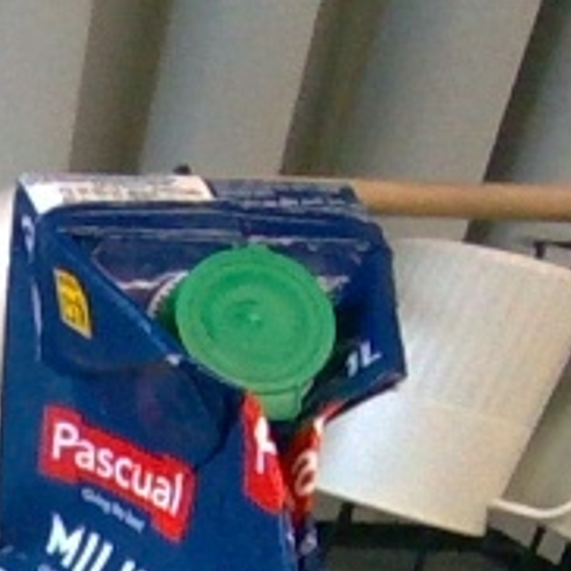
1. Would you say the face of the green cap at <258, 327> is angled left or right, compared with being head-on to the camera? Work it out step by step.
Normal (right, down, forward): [0.36, -0.69, -0.63]
Result: Right
